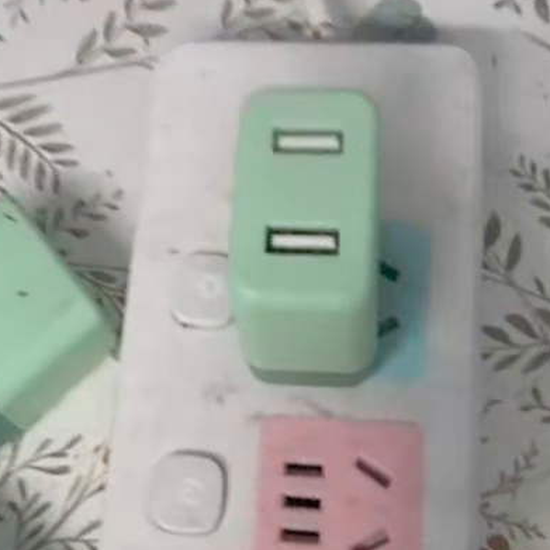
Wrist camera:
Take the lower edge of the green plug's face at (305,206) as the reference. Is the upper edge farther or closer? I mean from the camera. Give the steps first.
Normal (right, down, forward): x=-0.05, y=-0.35, z=-0.94
Result: farther
